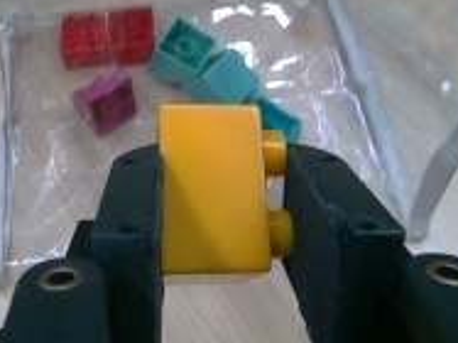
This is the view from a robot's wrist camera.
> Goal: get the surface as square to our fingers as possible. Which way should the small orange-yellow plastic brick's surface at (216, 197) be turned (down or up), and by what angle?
Turn it down by 40°
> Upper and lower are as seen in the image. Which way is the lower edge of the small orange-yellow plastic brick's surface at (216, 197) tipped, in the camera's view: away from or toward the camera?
Toward
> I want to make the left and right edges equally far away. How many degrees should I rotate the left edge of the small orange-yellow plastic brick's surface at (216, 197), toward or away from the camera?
Turn it away from the camera by 1°
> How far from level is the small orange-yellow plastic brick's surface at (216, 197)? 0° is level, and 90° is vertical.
7°
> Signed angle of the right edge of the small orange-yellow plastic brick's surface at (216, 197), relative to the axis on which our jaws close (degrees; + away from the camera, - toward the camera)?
-3
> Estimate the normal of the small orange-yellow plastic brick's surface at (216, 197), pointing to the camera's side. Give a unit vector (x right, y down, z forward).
[0.04, -0.34, -0.94]
